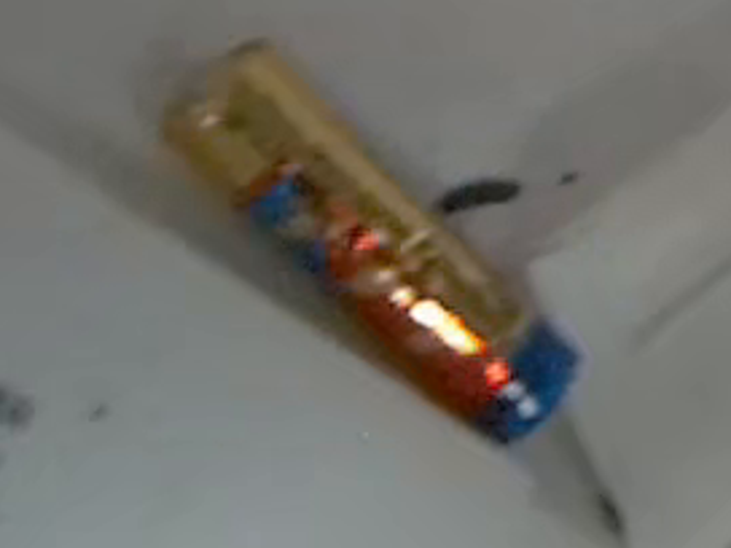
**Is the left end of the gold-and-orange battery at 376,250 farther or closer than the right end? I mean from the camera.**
closer

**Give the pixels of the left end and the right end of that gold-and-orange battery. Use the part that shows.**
202,77 and 545,418

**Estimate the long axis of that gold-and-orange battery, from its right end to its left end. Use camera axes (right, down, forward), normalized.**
(-0.70, -0.69, -0.19)

